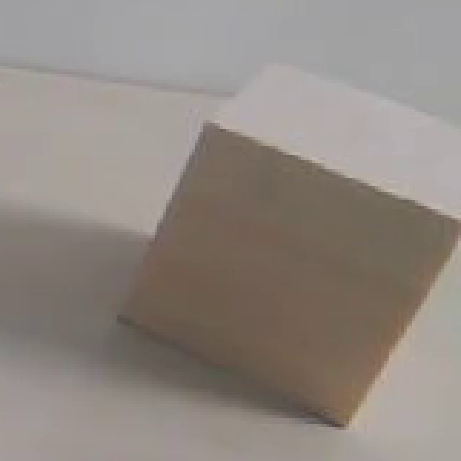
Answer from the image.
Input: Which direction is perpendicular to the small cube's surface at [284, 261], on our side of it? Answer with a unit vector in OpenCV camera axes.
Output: (-0.35, 0.39, -0.85)
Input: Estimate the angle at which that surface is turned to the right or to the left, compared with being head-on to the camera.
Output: 21 degrees to the left
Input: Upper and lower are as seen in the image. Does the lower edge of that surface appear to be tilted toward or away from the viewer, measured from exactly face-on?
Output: away from the viewer
